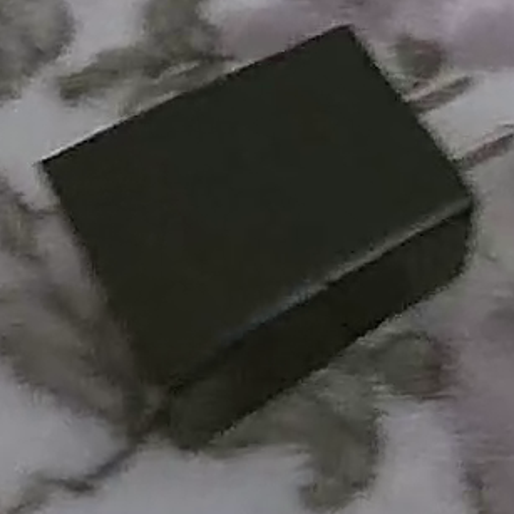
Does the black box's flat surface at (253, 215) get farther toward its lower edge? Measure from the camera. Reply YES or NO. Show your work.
Normal (right, down, forward): x=-0.06, y=-0.43, z=-0.90
Result: NO

